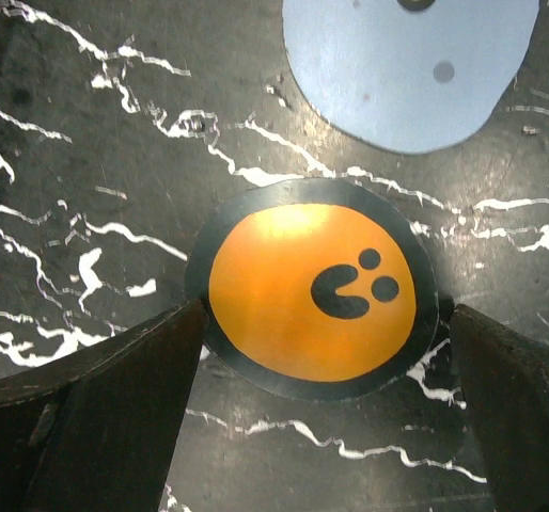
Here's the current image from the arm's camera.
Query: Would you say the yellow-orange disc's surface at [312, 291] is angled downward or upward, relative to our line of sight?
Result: Downward.
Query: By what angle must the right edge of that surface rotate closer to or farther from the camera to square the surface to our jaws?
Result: Turn it farther from the camera by 1°.
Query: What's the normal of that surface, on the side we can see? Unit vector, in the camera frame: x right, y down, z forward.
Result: [-0.15, 0.14, -0.98]
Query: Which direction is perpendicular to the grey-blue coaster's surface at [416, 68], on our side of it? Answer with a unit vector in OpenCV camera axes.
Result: [-0.15, 0.14, -0.98]
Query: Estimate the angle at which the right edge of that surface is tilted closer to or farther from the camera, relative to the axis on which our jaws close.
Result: Closer to the camera by 1°.
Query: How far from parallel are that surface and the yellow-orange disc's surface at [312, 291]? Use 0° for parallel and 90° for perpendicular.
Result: 0°.
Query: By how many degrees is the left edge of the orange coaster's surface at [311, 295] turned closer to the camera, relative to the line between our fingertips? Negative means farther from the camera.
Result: -1
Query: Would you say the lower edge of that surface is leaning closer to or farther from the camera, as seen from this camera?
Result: Farther from the camera.
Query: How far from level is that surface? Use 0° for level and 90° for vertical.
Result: 0°.
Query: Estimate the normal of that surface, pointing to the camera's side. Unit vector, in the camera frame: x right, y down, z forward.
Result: [-0.15, 0.14, -0.98]
